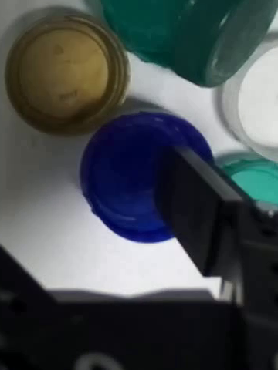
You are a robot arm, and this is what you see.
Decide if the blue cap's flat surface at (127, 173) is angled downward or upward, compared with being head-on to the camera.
down
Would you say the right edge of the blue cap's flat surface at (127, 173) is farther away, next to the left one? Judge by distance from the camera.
yes
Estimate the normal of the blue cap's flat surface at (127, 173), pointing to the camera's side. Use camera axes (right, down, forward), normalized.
x=0.27, y=0.27, z=-0.93
